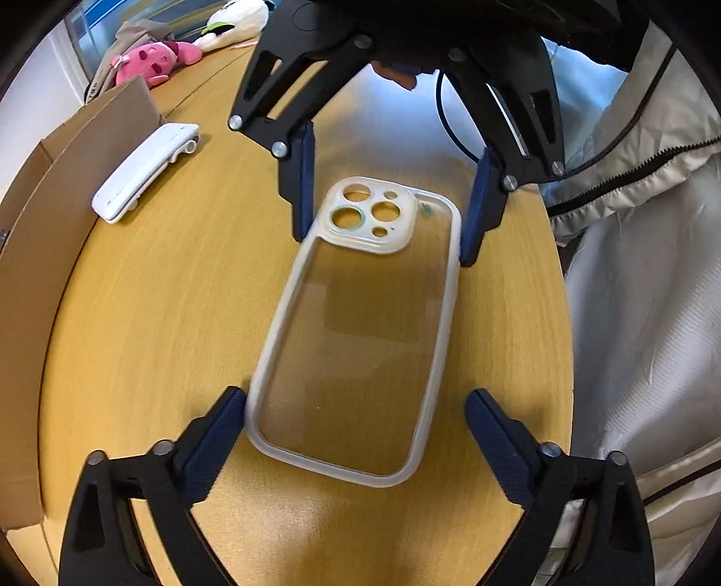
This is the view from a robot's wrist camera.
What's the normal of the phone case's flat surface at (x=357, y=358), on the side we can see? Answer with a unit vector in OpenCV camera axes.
[0.02, -0.40, -0.92]
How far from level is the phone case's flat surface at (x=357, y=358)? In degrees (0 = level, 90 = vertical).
0 deg.
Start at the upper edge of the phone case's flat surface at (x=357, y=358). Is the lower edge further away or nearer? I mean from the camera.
Nearer.
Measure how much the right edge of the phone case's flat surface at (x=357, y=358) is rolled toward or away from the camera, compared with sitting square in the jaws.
0 deg.
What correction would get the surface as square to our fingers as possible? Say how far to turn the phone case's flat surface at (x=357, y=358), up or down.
Turn it down by 35 deg.
